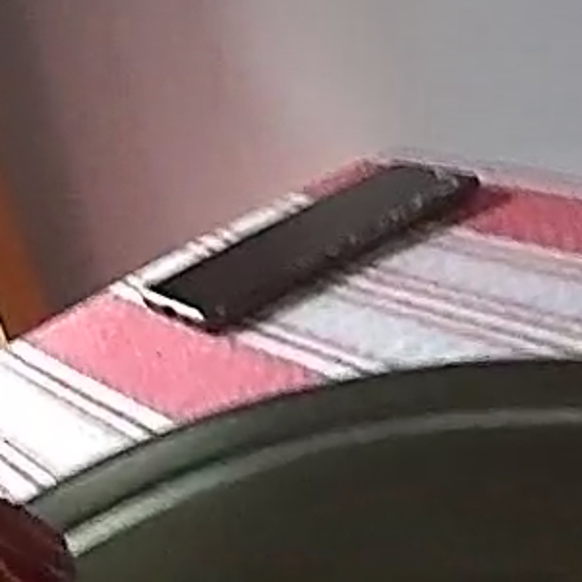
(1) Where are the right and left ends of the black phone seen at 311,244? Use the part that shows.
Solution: 474,168 and 153,325
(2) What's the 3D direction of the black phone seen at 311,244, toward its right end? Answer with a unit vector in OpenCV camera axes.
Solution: [0.83, -0.41, 0.39]
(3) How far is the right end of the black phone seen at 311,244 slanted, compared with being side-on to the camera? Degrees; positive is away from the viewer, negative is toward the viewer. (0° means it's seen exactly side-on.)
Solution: 25
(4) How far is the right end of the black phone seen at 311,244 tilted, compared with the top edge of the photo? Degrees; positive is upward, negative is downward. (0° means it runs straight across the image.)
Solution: 26
